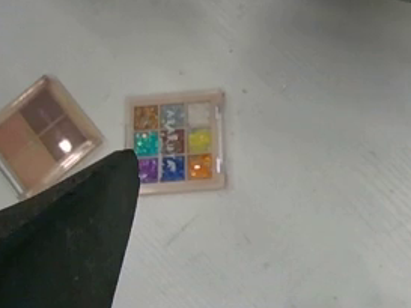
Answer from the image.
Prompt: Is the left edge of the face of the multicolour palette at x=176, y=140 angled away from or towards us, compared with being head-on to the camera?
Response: Away from us

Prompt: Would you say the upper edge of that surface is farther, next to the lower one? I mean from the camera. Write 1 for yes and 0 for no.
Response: 1

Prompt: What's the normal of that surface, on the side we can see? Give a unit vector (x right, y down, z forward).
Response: (-0.22, -0.18, -0.96)

